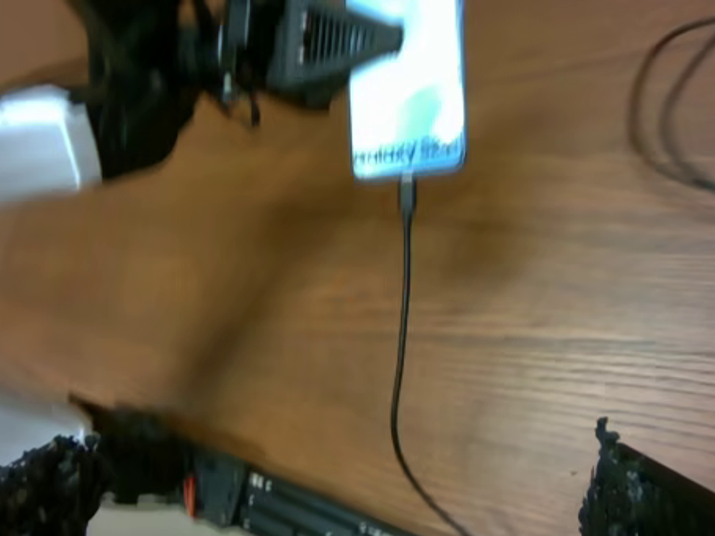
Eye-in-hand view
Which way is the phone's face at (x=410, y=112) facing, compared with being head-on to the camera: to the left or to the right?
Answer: to the left
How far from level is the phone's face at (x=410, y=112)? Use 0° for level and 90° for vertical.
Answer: 18 degrees
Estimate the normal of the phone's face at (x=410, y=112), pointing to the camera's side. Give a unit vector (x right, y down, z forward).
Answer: (-0.42, 0.00, -0.91)
